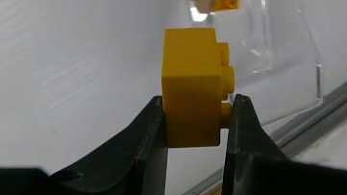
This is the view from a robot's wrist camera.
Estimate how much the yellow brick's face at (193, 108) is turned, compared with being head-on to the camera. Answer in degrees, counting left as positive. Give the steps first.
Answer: Normal (right, down, forward): x=-0.04, y=0.56, z=-0.83
Result: 0
